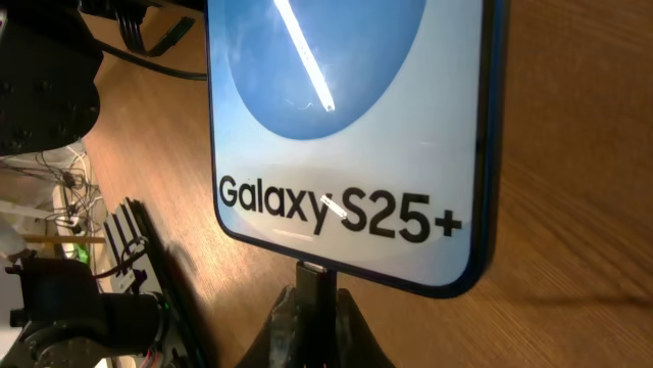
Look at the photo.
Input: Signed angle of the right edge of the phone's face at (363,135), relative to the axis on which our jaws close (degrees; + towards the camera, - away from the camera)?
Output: 35
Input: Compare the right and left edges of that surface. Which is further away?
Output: Left
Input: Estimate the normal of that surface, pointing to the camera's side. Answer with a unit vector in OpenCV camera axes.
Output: x=-0.58, y=0.06, z=-0.81
